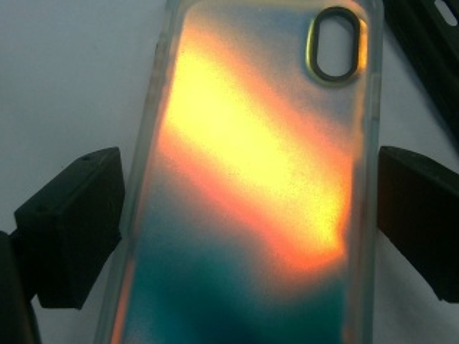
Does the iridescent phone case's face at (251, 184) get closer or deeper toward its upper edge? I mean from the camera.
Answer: Deeper.
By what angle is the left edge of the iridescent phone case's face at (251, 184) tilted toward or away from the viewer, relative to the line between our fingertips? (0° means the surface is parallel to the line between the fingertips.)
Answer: 1 degree away.
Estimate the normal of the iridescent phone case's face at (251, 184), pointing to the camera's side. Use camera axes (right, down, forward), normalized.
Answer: x=-0.01, y=-0.23, z=-0.97
